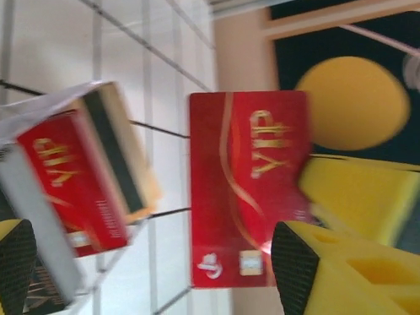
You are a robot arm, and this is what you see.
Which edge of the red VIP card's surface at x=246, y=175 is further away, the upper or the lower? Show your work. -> Normal (right, down, forward): (0.13, 0.11, -0.98)
Result: lower
